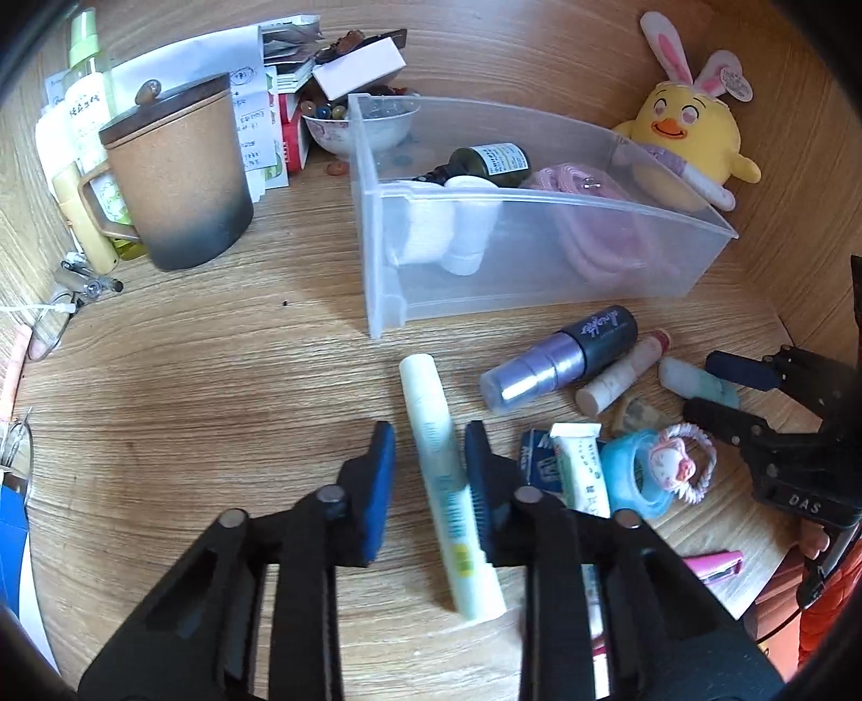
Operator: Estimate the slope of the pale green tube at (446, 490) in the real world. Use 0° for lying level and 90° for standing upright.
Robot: 0 degrees.
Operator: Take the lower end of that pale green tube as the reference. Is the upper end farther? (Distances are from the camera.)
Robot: Yep.
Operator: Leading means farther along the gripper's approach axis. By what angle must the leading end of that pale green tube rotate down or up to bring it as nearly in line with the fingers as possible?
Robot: Turn it down by 42 degrees.
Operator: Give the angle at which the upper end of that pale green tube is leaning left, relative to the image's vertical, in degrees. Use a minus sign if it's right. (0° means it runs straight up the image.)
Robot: 14
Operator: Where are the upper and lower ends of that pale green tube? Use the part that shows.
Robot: (413, 355) and (480, 622)
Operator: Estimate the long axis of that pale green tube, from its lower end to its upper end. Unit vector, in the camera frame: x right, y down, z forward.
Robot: x=-0.22, y=-0.82, z=0.53
